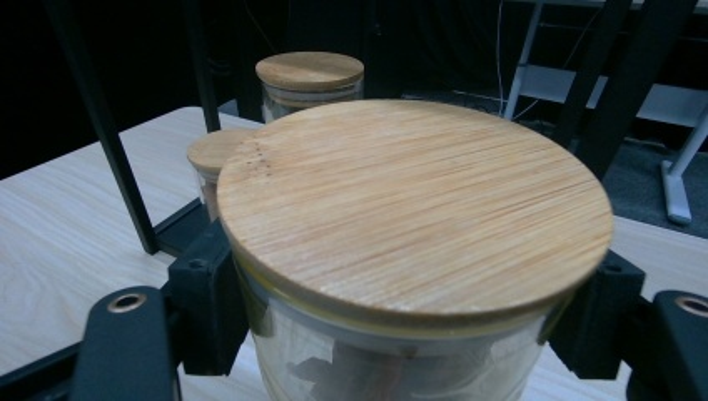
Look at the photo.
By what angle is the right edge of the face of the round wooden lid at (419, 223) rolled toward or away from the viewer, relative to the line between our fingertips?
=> Away by 1 deg
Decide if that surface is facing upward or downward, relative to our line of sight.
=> Up
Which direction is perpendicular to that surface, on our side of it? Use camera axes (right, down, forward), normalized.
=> [0.03, -0.79, -0.62]
